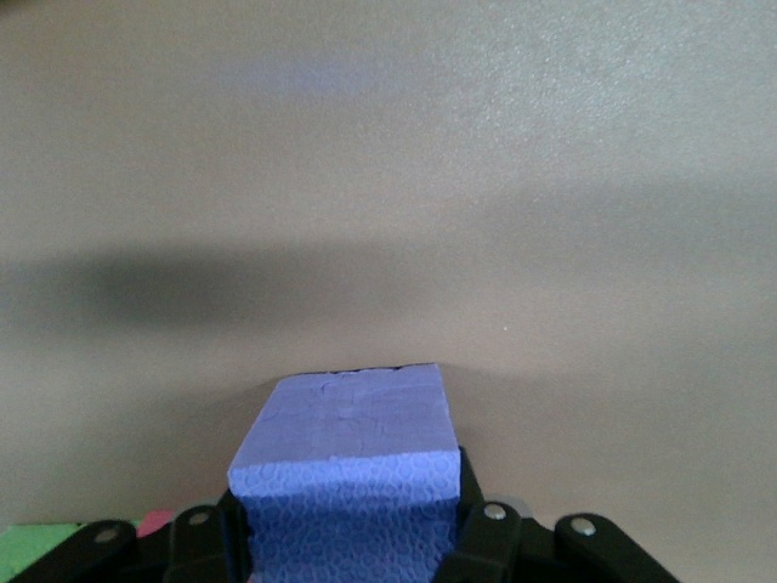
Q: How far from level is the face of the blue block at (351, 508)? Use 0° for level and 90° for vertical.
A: 2°.
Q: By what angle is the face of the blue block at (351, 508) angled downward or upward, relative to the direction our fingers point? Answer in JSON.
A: {"direction": "down", "degrees": 5}
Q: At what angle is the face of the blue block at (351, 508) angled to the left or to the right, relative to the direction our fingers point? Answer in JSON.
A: {"direction": "left", "degrees": 2}
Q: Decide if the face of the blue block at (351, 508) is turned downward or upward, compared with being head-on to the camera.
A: Down.
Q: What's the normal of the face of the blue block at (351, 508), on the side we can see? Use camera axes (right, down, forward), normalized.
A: x=-0.03, y=0.20, z=-0.98
